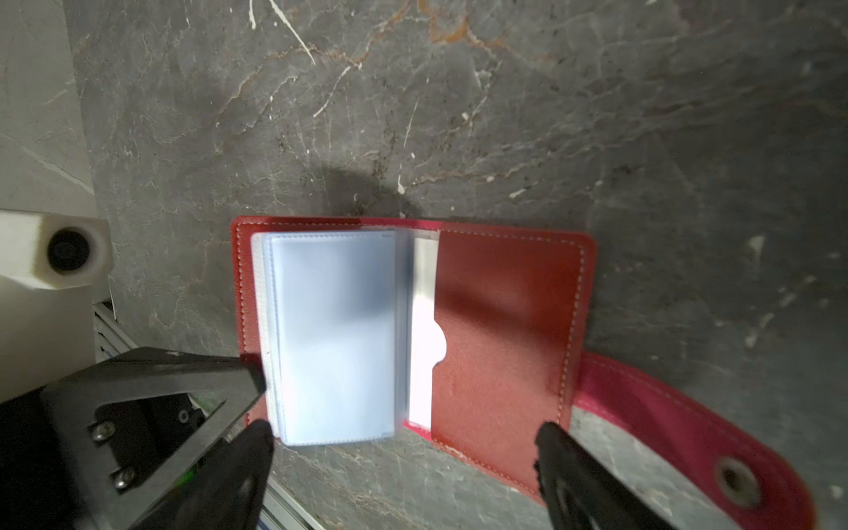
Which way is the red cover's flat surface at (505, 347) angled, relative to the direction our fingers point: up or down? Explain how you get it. Normal (right, down, forward): [-0.49, 0.16, -0.86]
Fingers: [-0.06, -0.45, 0.89]
Result: up
